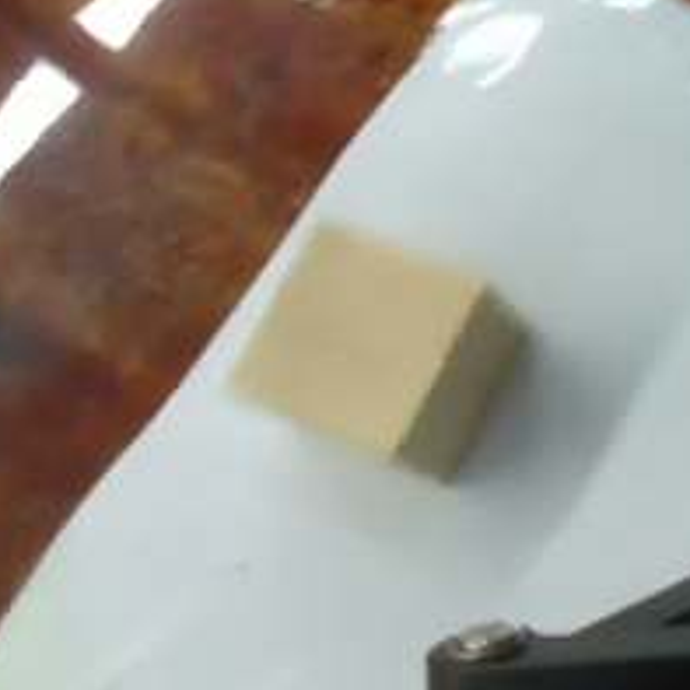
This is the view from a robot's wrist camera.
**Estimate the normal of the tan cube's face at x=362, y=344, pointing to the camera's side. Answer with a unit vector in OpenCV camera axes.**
(-0.33, -0.20, -0.92)

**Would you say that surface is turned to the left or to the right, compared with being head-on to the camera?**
left

